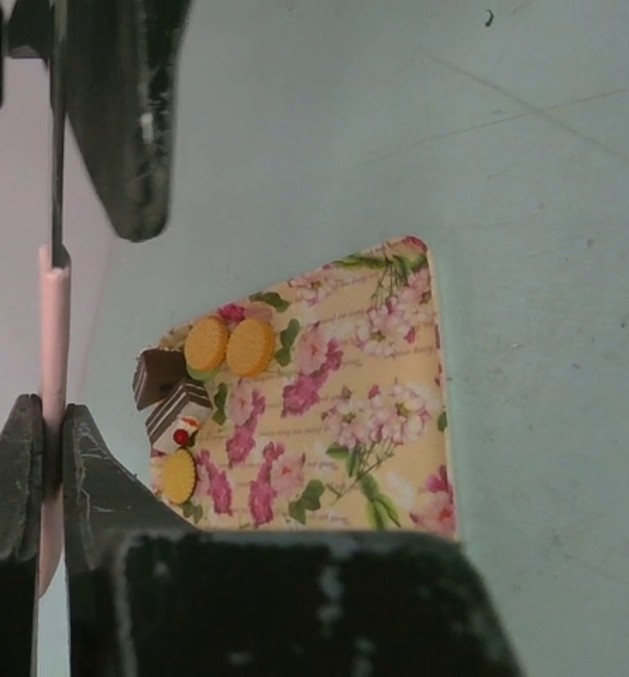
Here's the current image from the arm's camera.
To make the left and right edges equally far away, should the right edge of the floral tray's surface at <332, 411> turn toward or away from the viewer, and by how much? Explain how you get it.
Normal (right, down, forward): (-0.68, -0.19, -0.70)
Result: Turn it 42° away from the viewer
